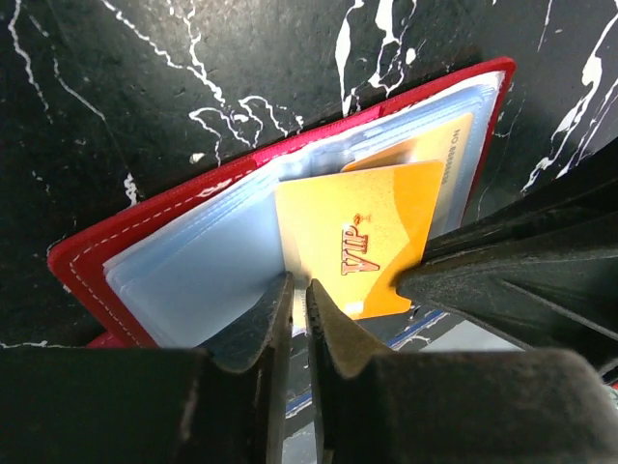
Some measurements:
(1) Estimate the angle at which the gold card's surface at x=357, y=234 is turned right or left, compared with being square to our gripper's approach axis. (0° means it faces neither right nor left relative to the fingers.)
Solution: right by 12 degrees
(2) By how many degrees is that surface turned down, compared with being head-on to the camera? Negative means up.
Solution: 43
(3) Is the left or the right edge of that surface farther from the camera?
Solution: right
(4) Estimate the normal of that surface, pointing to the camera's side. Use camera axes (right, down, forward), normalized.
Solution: (0.21, 0.65, -0.73)
